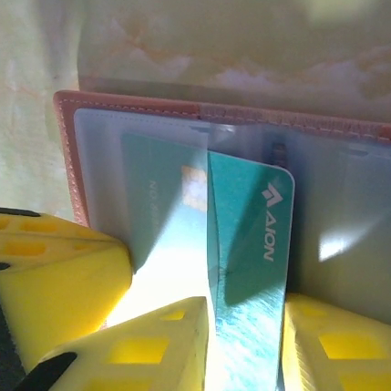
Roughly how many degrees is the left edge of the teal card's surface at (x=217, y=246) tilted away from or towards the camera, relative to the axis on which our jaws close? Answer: 34 degrees away
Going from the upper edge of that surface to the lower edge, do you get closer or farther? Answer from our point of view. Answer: Farther
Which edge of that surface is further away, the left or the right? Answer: Left
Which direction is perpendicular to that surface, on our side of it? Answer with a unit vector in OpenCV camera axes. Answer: x=-0.65, y=0.33, z=-0.69
